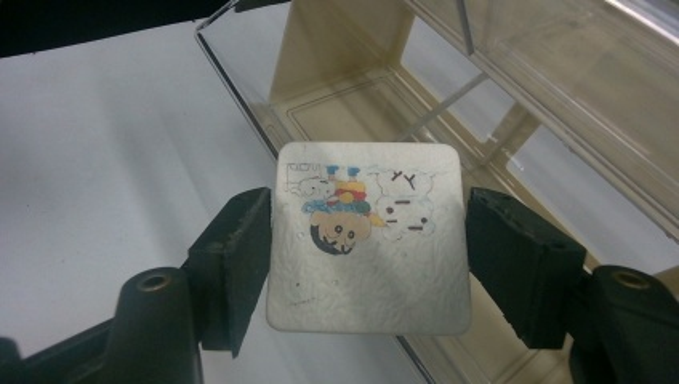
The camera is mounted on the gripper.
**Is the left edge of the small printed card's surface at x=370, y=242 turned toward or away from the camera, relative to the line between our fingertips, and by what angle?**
1° away

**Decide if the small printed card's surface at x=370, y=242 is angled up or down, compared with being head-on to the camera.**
Up

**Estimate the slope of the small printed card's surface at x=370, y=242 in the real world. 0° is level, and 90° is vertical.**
16°

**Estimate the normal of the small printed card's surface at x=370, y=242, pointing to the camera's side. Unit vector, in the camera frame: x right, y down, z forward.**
[-0.01, -0.31, -0.95]

